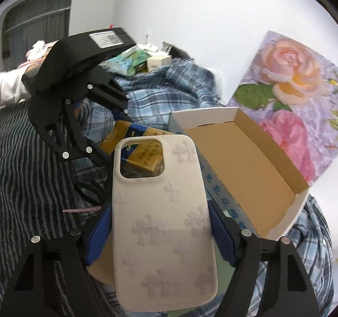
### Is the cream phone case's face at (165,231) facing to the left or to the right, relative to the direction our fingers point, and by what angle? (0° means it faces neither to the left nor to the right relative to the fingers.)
0 degrees.

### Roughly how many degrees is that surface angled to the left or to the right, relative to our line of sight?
2 degrees right.

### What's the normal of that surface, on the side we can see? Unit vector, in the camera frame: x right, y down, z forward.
x=0.06, y=-0.52, z=-0.86

